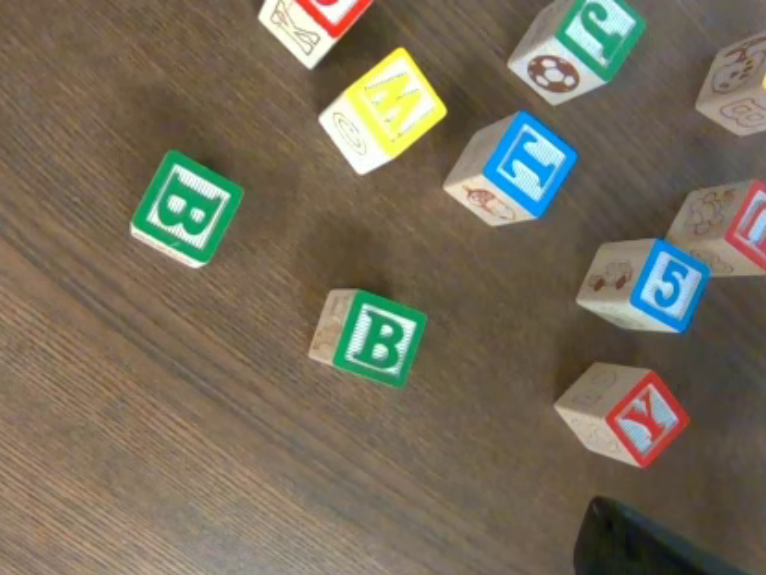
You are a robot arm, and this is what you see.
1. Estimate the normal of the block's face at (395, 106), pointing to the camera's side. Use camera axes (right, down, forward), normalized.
x=0.34, y=0.00, z=-0.94
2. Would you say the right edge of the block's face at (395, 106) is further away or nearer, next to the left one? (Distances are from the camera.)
Further away.
